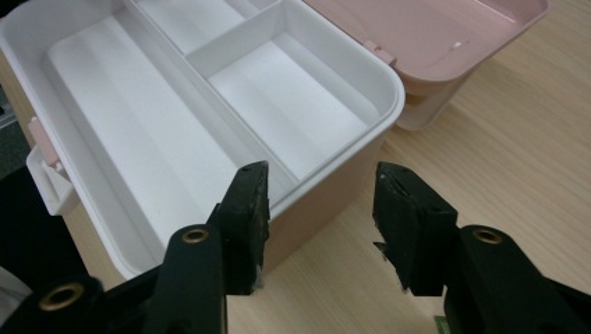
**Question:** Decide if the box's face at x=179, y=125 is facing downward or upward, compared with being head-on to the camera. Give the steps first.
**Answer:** Normal (right, down, forward): x=-0.04, y=-0.41, z=-0.91
Result: Up

